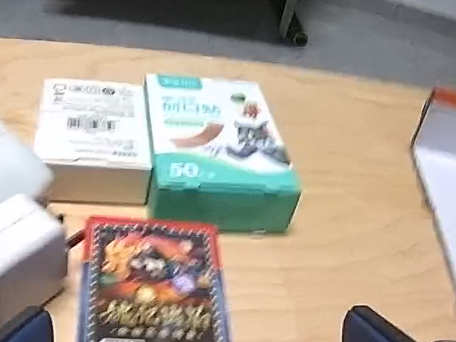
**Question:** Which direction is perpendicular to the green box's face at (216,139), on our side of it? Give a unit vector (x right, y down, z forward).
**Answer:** (0.21, -0.76, -0.61)

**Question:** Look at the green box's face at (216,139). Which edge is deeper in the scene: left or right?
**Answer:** Right

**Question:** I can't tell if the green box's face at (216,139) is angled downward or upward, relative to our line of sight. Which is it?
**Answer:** Up

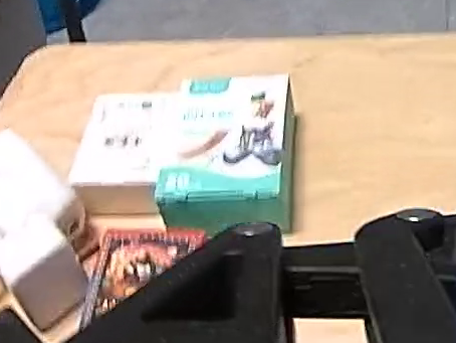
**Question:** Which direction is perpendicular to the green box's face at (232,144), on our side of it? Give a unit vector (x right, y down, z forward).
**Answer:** (-0.19, -0.75, -0.64)

